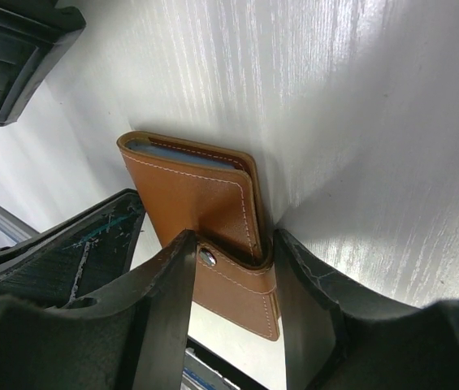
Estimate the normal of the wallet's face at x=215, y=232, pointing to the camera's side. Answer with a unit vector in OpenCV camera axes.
x=-0.58, y=0.54, z=-0.61

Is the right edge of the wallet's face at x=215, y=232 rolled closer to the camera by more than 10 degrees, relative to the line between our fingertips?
yes

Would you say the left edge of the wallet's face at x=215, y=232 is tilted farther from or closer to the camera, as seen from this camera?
farther

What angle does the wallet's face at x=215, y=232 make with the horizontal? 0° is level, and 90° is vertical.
3 degrees

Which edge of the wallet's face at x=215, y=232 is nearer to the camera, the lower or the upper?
upper

